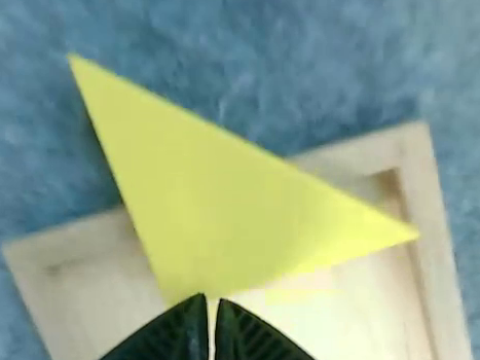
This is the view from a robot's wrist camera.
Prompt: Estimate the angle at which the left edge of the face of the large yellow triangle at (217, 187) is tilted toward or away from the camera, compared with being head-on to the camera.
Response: away by 6 degrees

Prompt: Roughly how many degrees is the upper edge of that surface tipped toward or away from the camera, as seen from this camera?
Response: toward by 9 degrees

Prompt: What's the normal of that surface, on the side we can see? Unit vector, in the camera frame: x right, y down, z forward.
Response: (-0.06, 0.14, -0.99)

